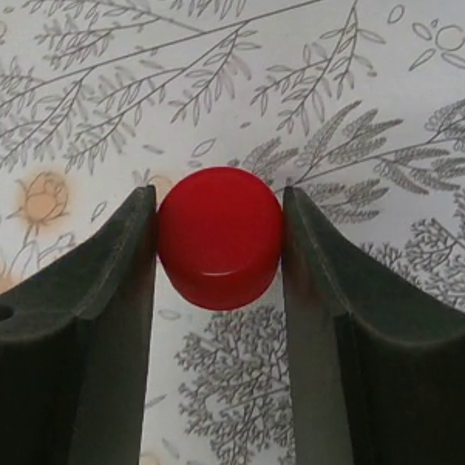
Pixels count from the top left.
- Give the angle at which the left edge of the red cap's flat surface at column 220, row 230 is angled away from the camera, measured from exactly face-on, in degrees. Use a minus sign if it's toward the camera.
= 2
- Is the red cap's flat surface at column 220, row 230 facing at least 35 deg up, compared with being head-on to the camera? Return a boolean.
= False
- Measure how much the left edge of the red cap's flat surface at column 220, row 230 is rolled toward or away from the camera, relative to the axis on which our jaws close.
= Away by 1 deg.
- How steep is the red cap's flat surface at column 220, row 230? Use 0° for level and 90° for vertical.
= 29 deg.
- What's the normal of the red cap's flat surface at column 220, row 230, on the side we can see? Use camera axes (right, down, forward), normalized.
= (-0.02, -0.25, -0.97)
